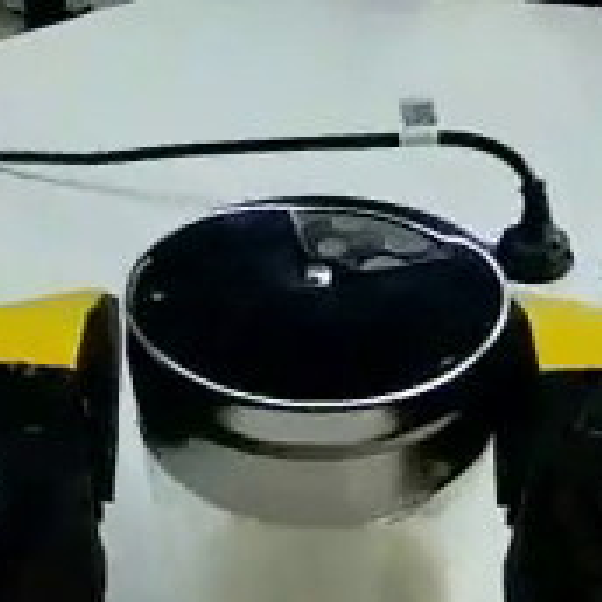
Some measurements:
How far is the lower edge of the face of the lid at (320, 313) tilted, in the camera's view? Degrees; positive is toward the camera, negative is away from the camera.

47

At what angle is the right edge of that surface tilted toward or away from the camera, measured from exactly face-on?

0 degrees

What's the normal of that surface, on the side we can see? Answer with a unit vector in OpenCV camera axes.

x=-0.01, y=-0.75, z=-0.66

